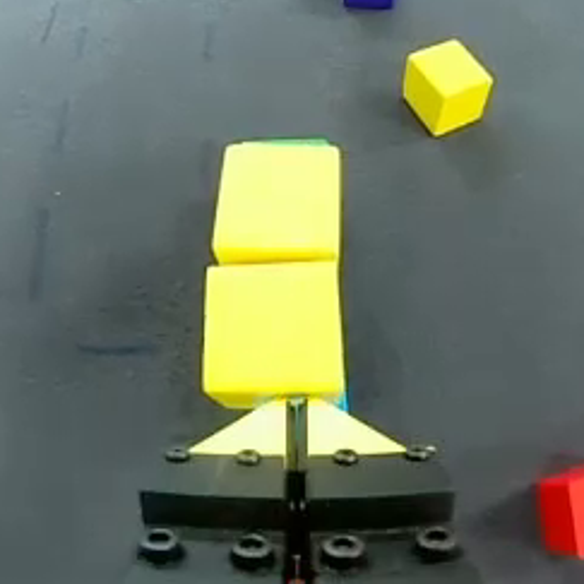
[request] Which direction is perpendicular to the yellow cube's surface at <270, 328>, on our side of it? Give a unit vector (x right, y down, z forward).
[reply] [-0.06, -0.32, -0.95]
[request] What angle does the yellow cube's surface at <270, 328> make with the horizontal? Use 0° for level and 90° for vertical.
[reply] 1°
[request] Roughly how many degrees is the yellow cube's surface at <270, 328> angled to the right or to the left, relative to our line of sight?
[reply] 6° to the left
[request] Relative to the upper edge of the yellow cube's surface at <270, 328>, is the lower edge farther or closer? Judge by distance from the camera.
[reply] closer
